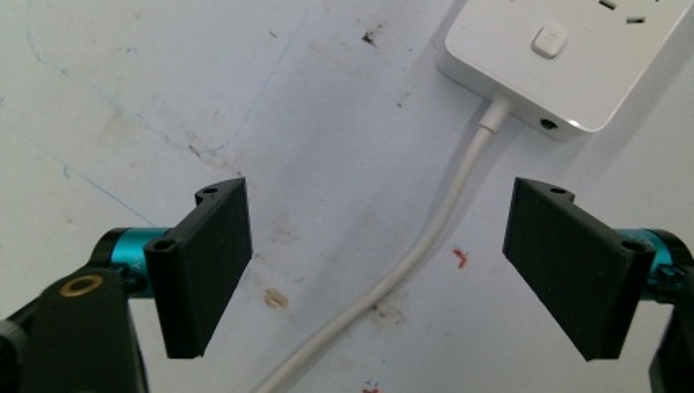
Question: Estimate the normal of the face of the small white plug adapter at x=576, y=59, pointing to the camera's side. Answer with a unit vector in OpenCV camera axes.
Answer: x=-0.13, y=0.02, z=-0.99

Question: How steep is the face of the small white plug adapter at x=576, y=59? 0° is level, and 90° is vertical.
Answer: 1°

